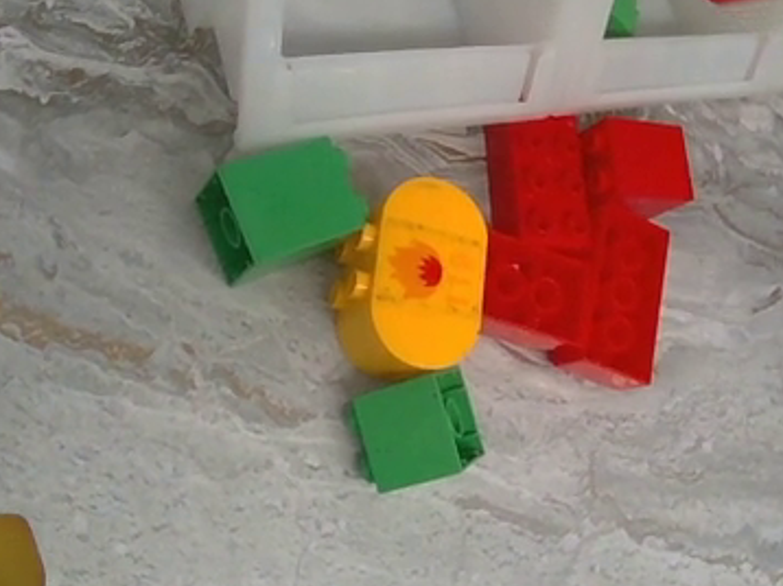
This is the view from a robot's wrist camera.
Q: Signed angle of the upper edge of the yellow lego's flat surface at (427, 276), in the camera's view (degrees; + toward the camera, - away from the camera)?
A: -14
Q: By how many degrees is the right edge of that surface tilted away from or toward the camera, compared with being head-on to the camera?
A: away from the camera by 24°
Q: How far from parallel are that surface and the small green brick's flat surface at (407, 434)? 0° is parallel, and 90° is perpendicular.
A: 45°
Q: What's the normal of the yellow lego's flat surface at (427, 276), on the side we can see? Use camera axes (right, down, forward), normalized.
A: [0.36, -0.21, -0.91]
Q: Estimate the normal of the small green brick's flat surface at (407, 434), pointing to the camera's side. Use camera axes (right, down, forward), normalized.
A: [-0.37, 0.03, -0.93]
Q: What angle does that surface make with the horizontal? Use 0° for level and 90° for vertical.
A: 47°
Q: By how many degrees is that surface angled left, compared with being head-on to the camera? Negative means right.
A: 21
